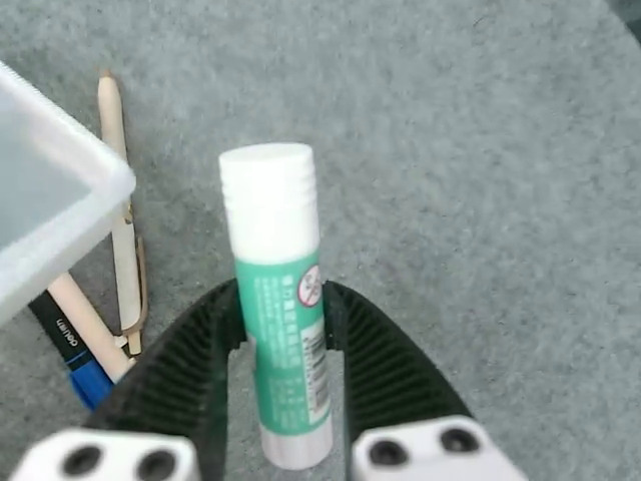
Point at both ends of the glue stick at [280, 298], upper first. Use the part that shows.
[260, 144] and [302, 468]
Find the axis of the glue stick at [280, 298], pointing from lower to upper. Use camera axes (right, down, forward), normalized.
[-0.10, -0.95, -0.28]
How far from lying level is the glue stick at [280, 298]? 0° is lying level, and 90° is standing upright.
15 degrees
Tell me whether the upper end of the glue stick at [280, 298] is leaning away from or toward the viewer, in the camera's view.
Toward the viewer
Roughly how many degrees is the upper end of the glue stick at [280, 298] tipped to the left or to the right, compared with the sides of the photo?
To the left by 8 degrees
